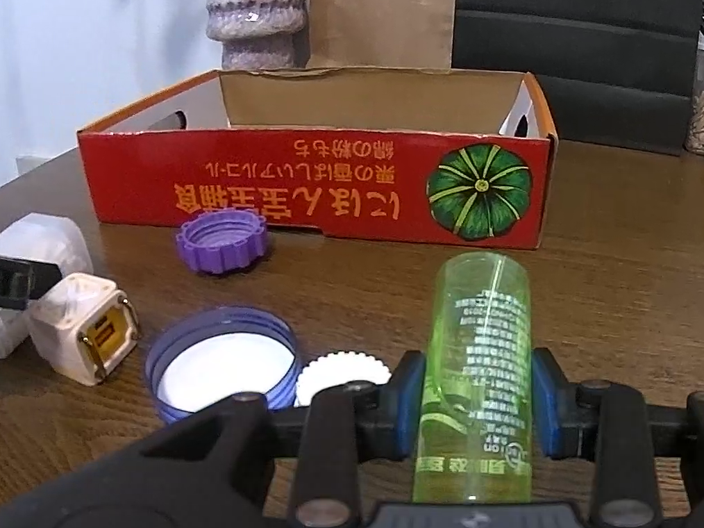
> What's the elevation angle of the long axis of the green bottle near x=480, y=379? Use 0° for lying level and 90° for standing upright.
24 degrees
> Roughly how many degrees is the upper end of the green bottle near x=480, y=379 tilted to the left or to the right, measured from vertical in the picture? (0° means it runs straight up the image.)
to the right by 3 degrees
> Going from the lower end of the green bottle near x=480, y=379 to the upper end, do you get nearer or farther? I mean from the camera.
farther
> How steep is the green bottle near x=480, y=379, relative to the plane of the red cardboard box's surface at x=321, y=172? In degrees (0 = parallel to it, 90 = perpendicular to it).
69 degrees
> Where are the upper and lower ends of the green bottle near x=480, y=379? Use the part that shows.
x=487, y=252 and x=472, y=506
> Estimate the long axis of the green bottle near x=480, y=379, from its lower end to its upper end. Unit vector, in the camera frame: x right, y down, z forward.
x=0.20, y=-0.81, z=0.55
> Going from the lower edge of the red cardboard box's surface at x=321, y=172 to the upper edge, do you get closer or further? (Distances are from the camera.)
closer
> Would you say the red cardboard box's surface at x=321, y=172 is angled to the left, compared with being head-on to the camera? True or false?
true
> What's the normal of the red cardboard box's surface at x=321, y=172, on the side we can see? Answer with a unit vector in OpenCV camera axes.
x=-0.24, y=0.55, z=-0.80
